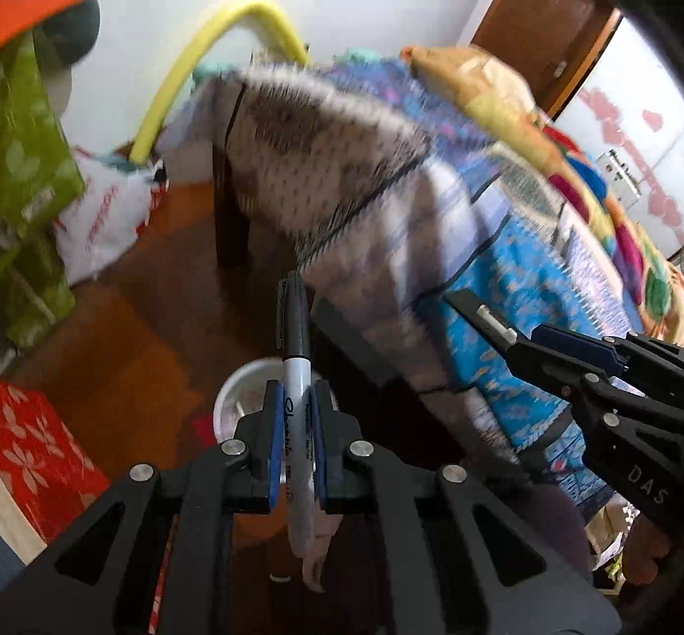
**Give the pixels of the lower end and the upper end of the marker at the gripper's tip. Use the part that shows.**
x=303, y=557 and x=292, y=271

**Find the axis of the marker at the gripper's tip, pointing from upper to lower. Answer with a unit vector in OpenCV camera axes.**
[0.11, 0.87, -0.47]

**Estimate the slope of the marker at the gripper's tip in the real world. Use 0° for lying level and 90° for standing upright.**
6 deg

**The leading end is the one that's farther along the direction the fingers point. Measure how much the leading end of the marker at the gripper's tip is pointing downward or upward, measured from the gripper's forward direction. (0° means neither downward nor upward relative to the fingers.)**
45 deg up

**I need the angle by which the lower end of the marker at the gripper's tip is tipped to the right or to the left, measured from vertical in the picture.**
2 deg right

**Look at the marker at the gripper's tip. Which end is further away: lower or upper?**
upper

